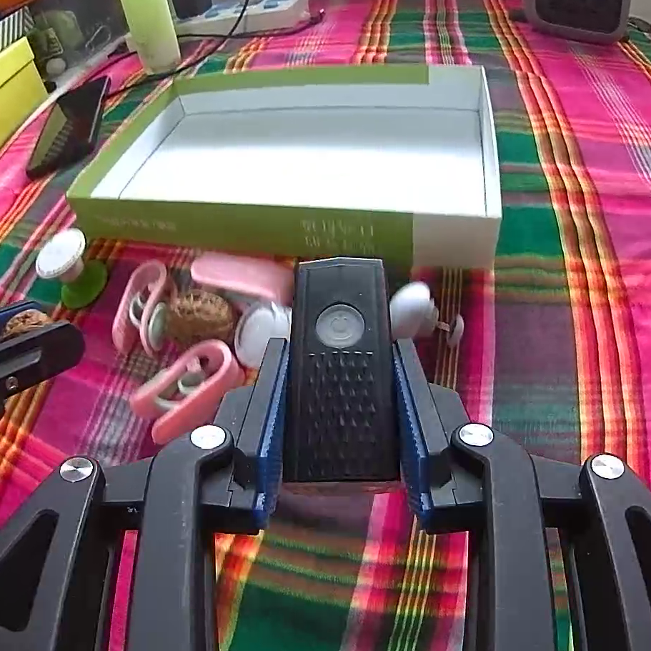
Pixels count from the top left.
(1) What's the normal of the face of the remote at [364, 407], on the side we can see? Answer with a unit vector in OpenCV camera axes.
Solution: (-0.16, -0.47, -0.87)
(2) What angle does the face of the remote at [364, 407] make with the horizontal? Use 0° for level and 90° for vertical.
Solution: 4 deg.
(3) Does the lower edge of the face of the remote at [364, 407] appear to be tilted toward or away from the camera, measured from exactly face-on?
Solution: Toward the camera.
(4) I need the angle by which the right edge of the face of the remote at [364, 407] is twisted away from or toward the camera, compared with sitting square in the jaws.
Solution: Toward the camera by 9 deg.
